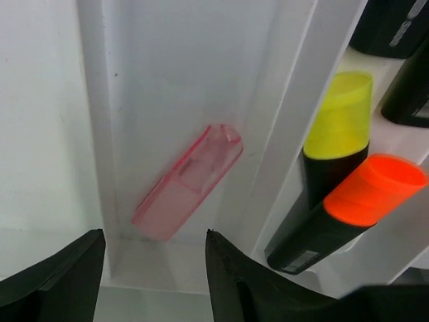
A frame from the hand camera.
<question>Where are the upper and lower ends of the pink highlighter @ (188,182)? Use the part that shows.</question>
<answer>(233,128) and (144,235)</answer>
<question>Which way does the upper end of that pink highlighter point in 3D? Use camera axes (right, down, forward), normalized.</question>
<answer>[0.57, -0.67, -0.47]</answer>
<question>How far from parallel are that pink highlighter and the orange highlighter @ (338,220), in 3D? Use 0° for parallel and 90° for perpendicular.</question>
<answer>24°.</answer>
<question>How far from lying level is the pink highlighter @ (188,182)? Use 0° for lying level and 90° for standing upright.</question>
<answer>2°.</answer>
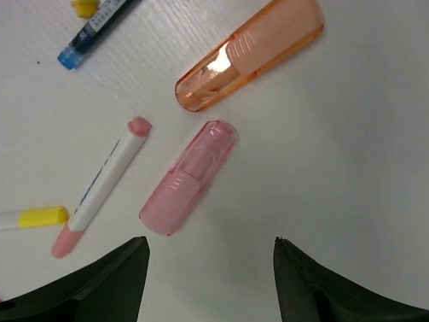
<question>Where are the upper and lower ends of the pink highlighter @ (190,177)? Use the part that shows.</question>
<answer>(227,122) and (153,232)</answer>
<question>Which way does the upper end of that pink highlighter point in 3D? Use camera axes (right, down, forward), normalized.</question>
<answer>[0.55, -0.79, -0.28]</answer>
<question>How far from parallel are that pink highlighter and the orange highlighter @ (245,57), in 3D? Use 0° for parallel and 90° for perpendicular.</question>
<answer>25°.</answer>
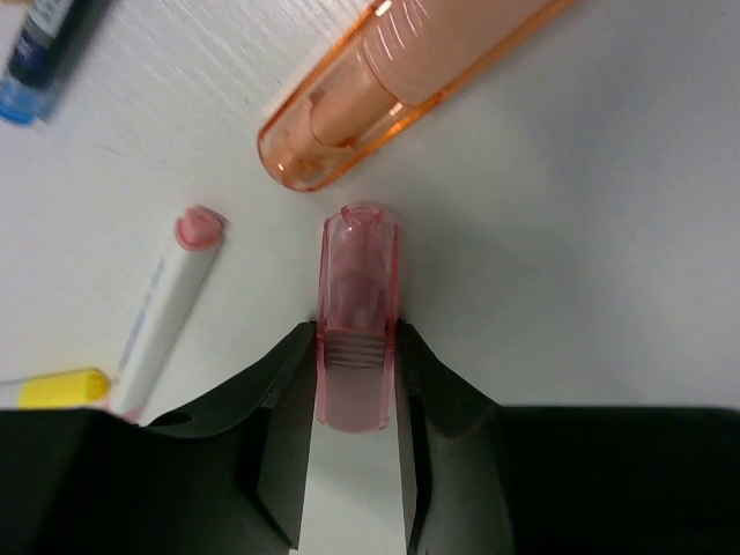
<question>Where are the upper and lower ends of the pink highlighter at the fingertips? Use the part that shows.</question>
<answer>(360,204) and (352,432)</answer>
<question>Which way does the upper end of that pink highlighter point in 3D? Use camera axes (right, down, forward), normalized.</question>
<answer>[0.05, -0.93, -0.36]</answer>
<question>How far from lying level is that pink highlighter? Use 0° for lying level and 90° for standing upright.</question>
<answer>13°.</answer>
